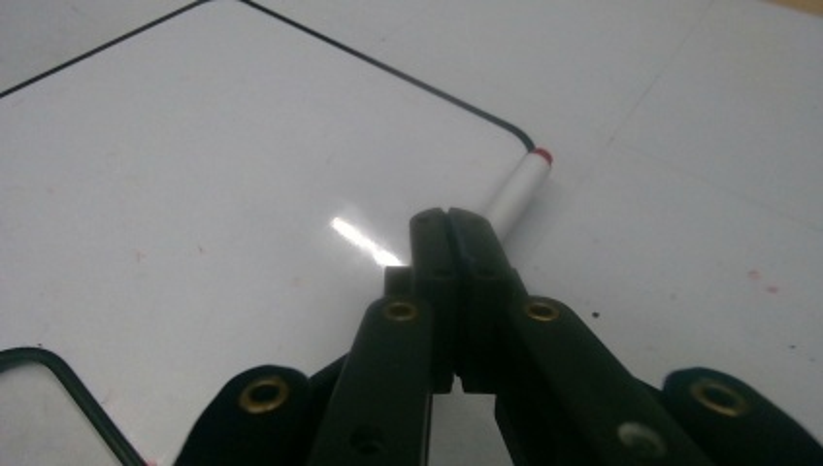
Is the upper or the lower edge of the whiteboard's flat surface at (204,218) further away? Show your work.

Normal (right, down, forward): (-0.01, -0.57, -0.82)
Result: upper

